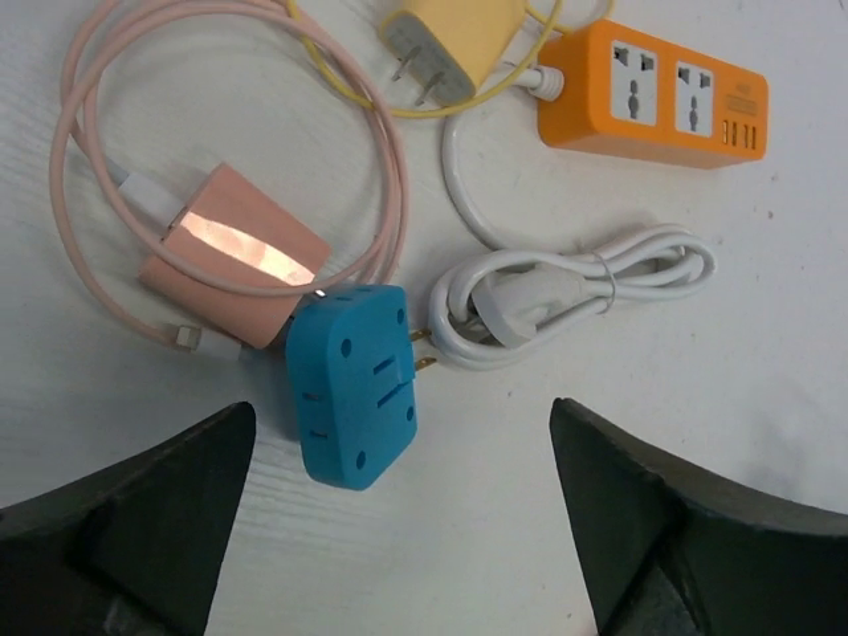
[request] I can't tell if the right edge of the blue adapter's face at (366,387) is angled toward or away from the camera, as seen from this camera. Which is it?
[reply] Away.
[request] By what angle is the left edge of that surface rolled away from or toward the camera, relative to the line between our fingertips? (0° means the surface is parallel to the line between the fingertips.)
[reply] 64 deg toward.
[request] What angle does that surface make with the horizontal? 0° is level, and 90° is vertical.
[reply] 32 deg.
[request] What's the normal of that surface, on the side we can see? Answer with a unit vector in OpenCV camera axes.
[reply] x=0.90, y=0.03, z=-0.43
